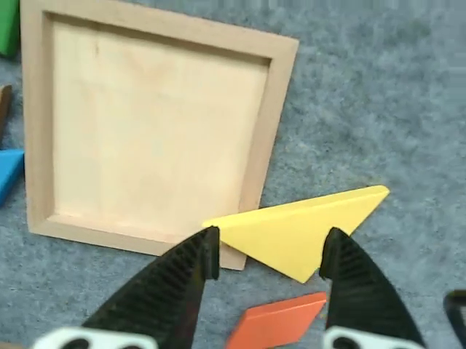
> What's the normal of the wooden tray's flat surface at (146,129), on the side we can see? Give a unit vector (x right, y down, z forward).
(-0.06, 0.34, -0.94)
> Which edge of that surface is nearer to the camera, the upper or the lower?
The upper edge.
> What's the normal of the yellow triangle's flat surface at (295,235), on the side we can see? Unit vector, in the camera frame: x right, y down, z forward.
(0.06, 0.45, -0.89)
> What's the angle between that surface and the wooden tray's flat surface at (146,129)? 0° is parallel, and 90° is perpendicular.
10 degrees.
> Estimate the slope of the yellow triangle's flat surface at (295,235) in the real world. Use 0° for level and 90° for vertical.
10 degrees.
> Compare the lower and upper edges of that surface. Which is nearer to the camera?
The upper edge.
